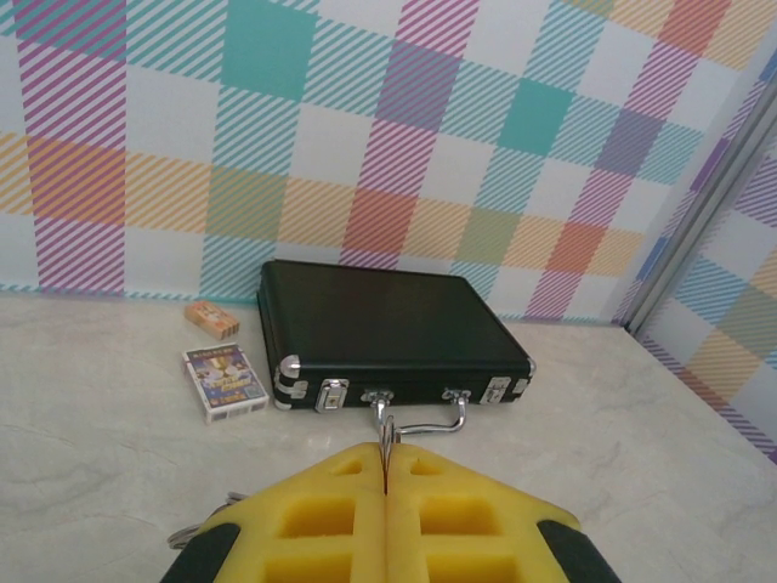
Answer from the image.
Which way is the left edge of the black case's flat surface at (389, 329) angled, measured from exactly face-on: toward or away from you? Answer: Toward me
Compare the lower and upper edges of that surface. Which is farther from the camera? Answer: The upper edge
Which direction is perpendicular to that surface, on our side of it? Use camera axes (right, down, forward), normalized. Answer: x=0.27, y=-0.83, z=-0.48
